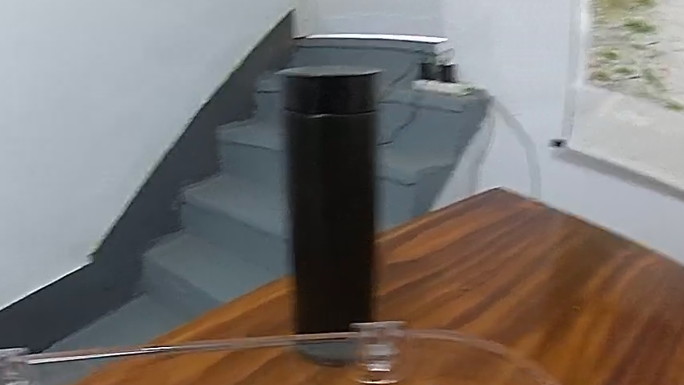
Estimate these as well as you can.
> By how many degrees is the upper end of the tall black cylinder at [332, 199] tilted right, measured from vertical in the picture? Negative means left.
-1
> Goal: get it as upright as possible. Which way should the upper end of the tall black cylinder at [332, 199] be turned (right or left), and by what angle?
0 degrees.
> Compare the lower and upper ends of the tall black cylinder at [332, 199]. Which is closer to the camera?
Upper.
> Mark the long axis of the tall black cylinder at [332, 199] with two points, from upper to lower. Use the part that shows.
[329, 66] and [333, 333]
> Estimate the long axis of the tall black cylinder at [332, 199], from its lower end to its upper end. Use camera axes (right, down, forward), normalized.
[0.00, -0.95, -0.32]
